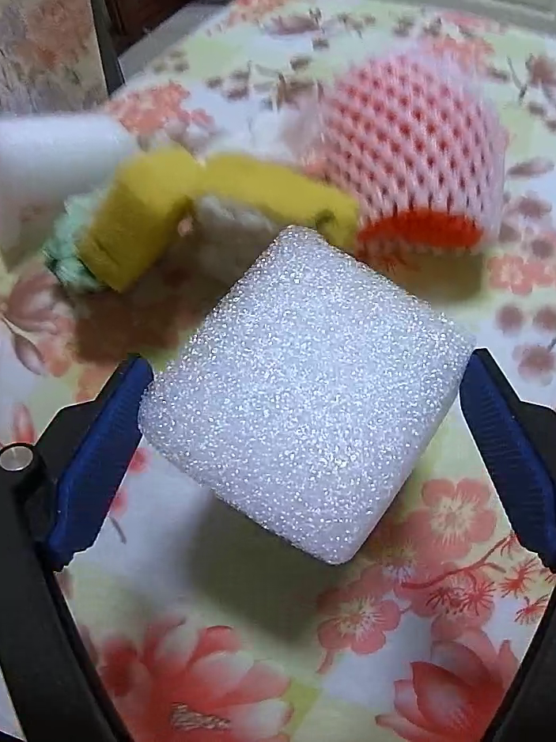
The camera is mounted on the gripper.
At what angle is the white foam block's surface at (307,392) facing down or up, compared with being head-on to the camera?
18° up.
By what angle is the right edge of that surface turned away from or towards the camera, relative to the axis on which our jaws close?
2° towards the camera.
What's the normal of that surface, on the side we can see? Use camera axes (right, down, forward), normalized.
[-0.09, -0.36, -0.93]
